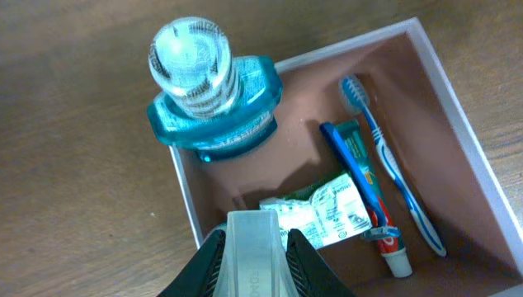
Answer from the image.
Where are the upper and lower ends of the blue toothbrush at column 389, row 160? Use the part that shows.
column 345, row 77 and column 440, row 257
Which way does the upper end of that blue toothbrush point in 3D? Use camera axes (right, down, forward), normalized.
[-0.43, -0.90, 0.09]
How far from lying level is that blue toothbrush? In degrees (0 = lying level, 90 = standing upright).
4 deg
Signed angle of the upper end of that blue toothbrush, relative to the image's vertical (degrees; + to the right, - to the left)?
-28
